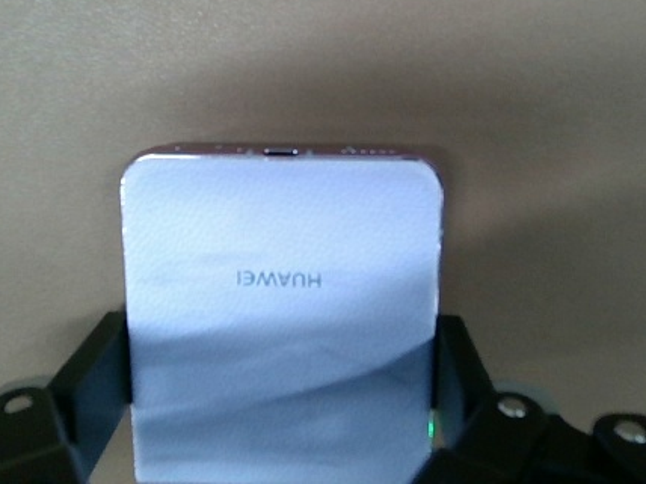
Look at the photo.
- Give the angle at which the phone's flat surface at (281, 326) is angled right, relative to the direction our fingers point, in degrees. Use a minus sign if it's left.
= 0
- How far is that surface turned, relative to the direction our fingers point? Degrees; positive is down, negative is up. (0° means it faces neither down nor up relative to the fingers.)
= 0
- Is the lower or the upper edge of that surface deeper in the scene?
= The lower edge.
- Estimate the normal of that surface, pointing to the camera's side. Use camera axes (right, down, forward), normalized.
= (0.00, 0.32, -0.95)
